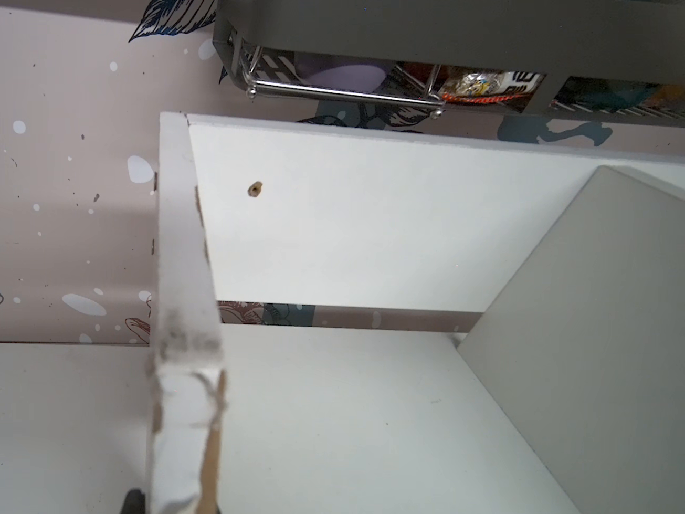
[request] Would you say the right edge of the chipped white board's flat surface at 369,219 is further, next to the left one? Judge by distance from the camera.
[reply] Yes
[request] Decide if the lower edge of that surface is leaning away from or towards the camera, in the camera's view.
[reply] Away from the camera
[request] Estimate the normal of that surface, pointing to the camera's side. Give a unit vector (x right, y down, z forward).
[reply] [0.38, 0.56, -0.74]
